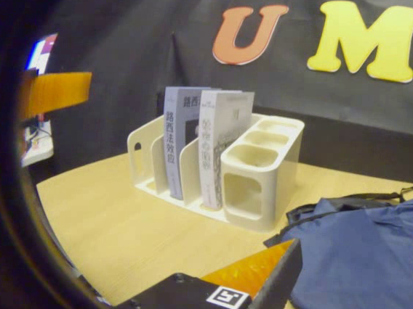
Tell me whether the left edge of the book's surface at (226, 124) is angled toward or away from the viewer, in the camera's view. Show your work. Normal (right, down, forward): [0.85, 0.16, -0.50]
Result: Toward the viewer
